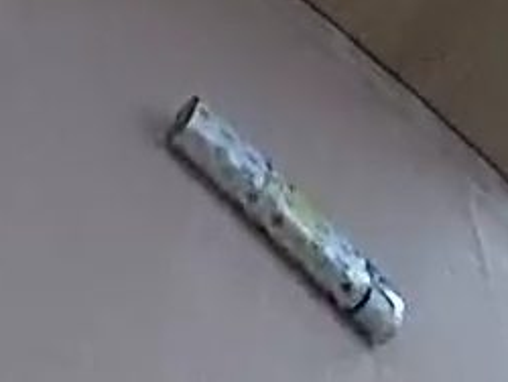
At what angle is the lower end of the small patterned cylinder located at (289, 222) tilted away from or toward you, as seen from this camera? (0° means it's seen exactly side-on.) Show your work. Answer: Ends: lower (396, 335); upper (177, 115)
Axis, upper to lower (right, down, forward): x=0.71, y=0.69, z=0.17
Result: Away from me by 12°.
